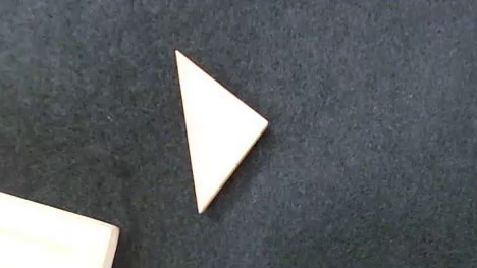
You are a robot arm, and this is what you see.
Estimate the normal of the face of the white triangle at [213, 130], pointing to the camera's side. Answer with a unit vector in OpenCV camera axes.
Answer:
x=-0.08, y=-0.10, z=-0.99
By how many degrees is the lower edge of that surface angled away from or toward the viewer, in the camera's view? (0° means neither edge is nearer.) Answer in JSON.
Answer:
{"direction": "toward", "degrees": 6}
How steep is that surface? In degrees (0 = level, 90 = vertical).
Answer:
2°.
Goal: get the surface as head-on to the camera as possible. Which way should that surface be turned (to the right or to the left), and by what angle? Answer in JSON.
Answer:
{"turn": "right", "degrees": 7}
